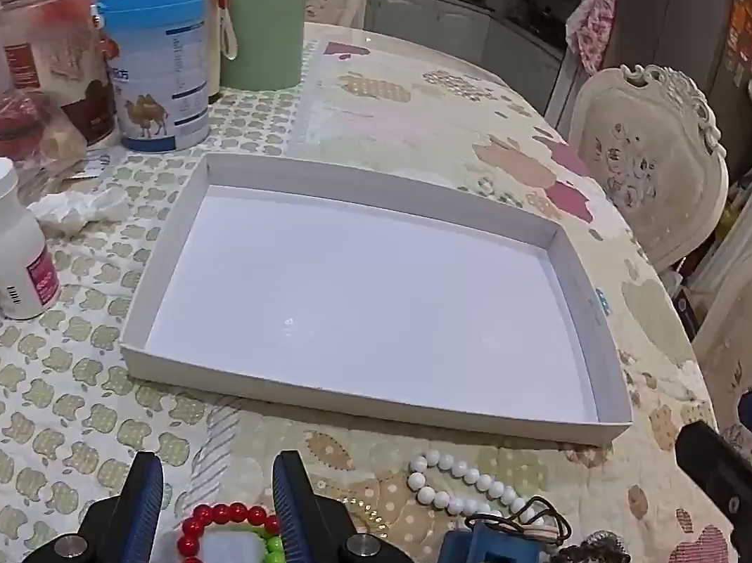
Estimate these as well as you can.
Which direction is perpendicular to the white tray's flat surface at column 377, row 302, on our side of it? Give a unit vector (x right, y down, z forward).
x=0.25, y=-0.68, z=-0.69

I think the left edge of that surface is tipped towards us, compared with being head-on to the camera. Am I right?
yes

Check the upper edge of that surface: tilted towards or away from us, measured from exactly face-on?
away

